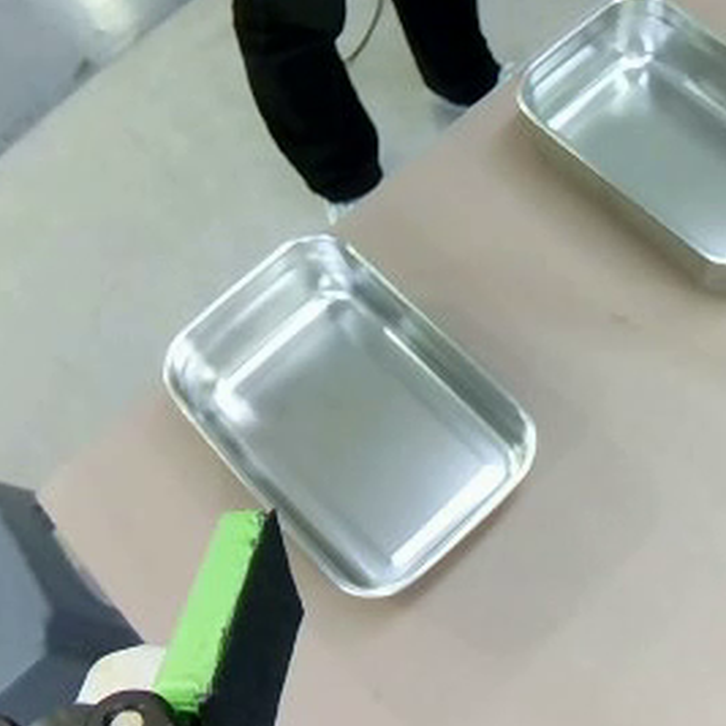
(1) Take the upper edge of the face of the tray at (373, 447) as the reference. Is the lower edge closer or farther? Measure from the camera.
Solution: Closer
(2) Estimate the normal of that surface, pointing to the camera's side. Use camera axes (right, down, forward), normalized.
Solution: (-0.15, -0.35, -0.92)
